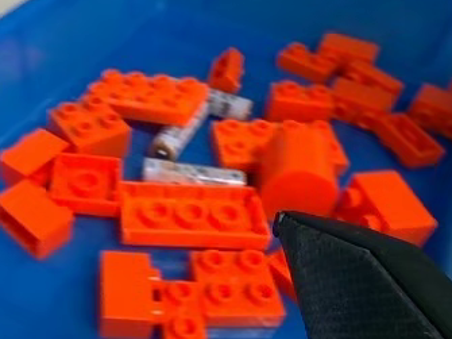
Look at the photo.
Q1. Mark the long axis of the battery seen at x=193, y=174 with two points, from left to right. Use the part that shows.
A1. x=142, y=168 and x=246, y=179

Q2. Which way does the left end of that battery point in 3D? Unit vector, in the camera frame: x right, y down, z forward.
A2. (-0.99, -0.11, -0.12)

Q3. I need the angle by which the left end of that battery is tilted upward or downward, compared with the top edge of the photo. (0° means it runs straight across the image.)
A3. up by 6 deg

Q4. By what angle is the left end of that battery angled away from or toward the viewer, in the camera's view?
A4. toward by 4 deg

